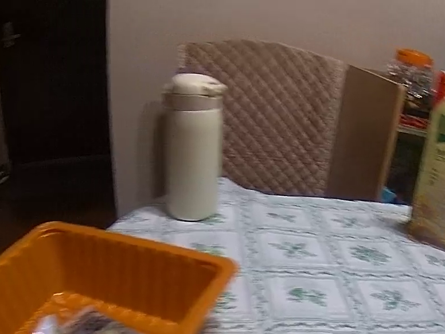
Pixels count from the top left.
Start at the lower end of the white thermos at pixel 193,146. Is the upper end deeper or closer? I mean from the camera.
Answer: closer
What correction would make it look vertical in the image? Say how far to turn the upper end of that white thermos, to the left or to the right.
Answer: 0 deg
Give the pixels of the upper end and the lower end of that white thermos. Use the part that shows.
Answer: 194,73 and 193,220
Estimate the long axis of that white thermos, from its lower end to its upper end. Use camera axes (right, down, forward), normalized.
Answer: x=0.03, y=-0.94, z=-0.34
